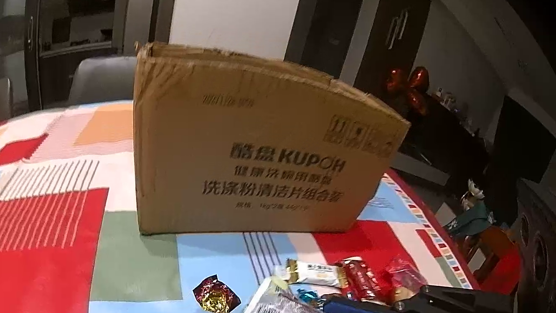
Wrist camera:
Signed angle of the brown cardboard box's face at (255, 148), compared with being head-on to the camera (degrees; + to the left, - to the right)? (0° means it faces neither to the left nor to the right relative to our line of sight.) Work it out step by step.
Normal (right, down, forward): x=0.33, y=0.52, z=-0.79
Result: -18

